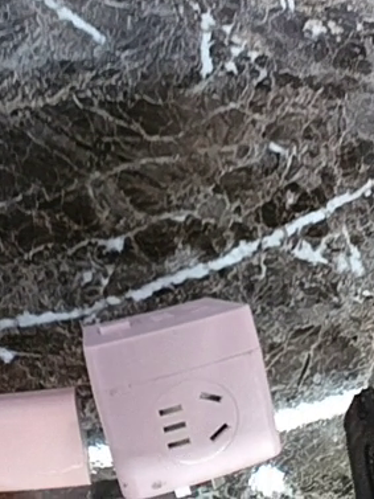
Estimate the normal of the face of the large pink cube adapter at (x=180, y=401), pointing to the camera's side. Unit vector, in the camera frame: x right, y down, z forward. (0.19, -0.09, -0.98)
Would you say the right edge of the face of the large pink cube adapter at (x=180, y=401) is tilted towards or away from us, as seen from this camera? Away.
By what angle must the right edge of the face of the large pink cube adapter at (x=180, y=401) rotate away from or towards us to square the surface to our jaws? Turn it towards us by 8°.
